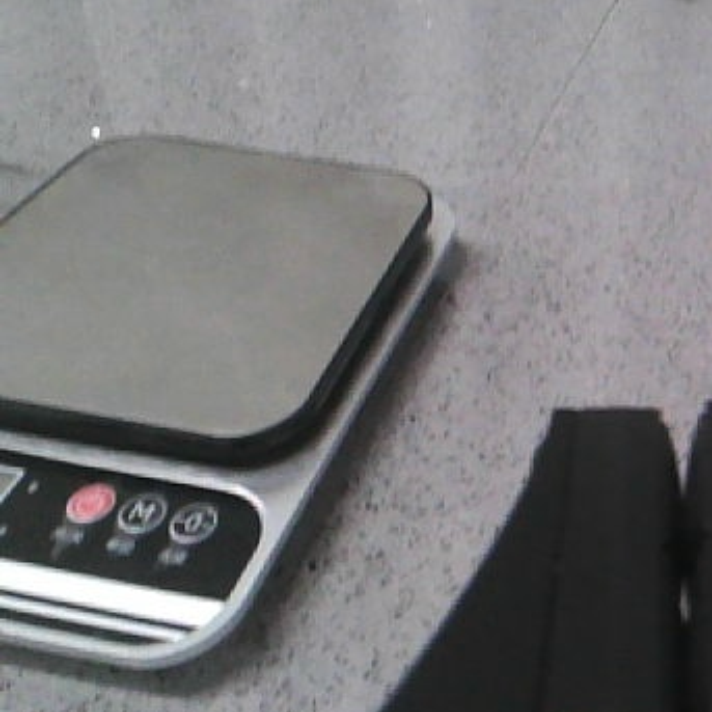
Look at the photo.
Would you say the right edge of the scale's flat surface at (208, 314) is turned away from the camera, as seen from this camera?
no
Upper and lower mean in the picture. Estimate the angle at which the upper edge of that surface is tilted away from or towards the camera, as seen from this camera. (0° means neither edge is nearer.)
50 degrees away
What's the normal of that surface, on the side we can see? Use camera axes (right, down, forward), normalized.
(-0.09, -0.73, -0.67)
